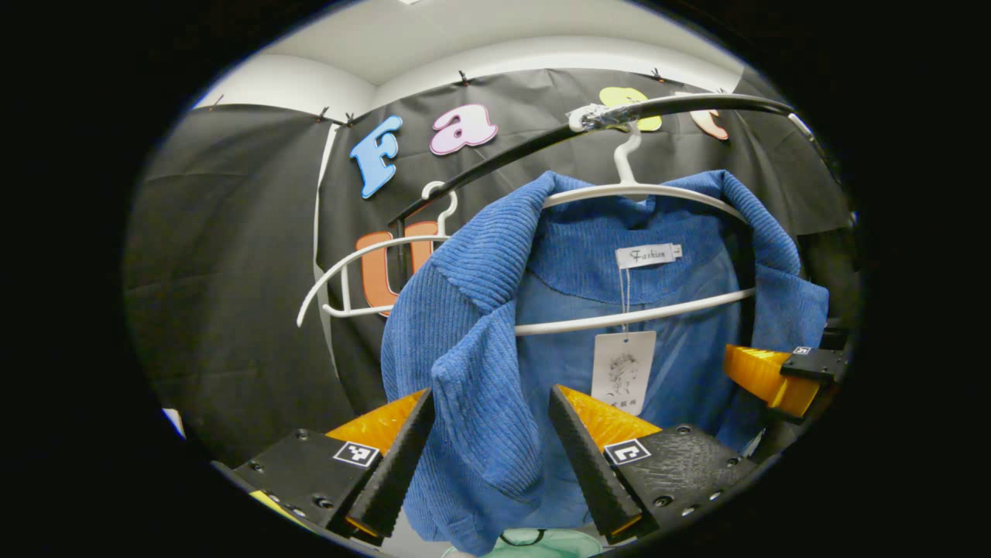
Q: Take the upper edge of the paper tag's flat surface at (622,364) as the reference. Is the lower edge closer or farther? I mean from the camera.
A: Farther.
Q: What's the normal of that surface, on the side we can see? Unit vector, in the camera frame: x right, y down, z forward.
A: x=-0.20, y=0.16, z=-0.97
